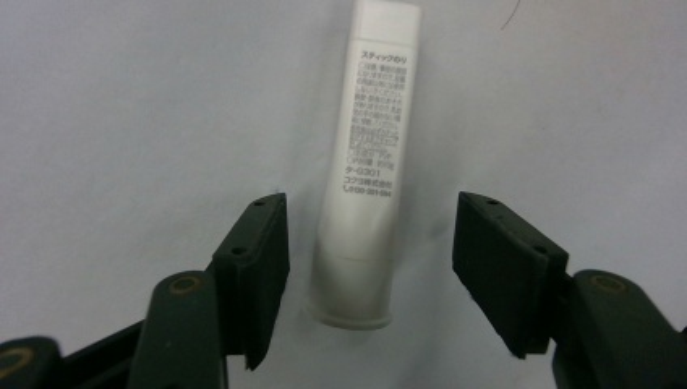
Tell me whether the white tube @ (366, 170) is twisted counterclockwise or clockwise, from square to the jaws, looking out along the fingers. Clockwise
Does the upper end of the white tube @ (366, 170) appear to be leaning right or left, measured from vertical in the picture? Right
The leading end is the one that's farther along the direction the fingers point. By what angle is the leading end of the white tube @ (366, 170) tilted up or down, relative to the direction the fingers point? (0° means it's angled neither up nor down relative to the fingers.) 74° up
